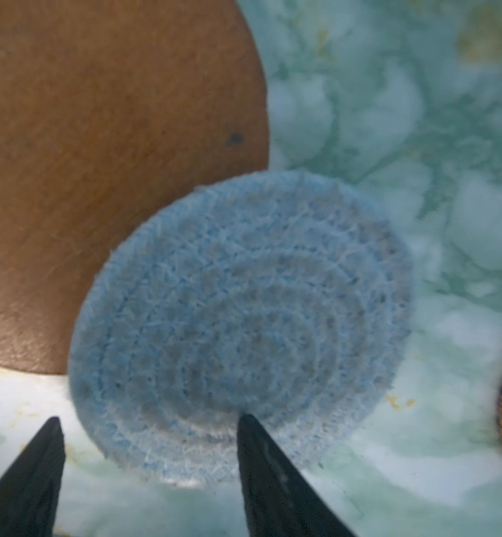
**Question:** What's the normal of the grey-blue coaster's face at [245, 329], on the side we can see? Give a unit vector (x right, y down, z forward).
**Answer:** [0.45, 0.38, -0.80]

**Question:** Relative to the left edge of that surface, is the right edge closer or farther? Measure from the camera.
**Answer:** Farther

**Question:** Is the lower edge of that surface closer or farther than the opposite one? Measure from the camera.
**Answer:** Farther

